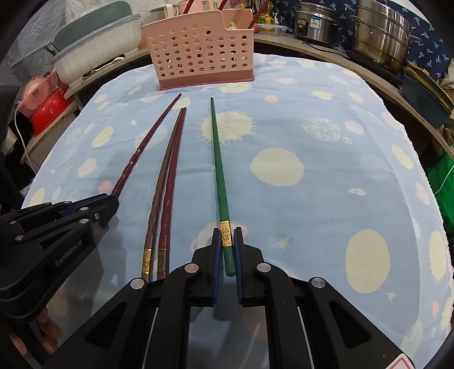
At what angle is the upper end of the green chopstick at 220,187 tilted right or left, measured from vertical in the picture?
left by 6 deg
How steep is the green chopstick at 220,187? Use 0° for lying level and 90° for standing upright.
2 deg
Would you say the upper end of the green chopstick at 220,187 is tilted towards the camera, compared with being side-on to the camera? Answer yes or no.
no
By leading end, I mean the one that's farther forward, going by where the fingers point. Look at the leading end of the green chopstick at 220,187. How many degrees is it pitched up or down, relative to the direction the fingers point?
up by 39 deg
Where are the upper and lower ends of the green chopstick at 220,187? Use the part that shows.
211,97 and 231,276
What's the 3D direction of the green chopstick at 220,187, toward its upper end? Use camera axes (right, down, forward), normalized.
[-0.11, -0.78, 0.61]
